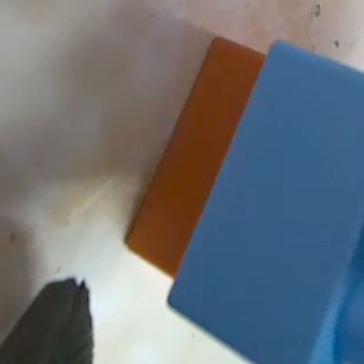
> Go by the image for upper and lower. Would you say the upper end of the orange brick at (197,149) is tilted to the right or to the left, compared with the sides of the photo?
To the right
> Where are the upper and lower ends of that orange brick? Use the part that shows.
(244,44) and (146,262)
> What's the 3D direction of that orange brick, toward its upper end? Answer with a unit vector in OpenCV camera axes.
[0.44, -0.90, -0.03]
